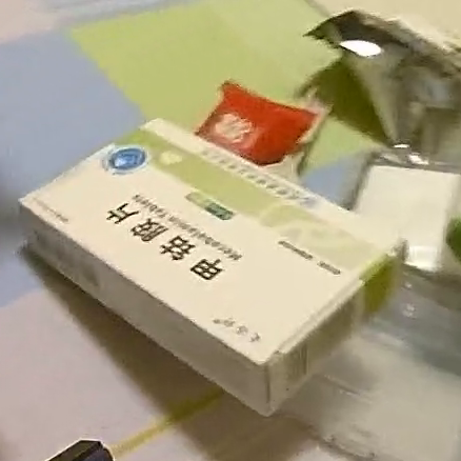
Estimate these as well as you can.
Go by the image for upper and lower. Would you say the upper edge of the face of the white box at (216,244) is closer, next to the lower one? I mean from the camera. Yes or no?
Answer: no
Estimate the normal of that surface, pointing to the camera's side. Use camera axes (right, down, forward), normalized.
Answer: (-0.07, -0.77, -0.64)
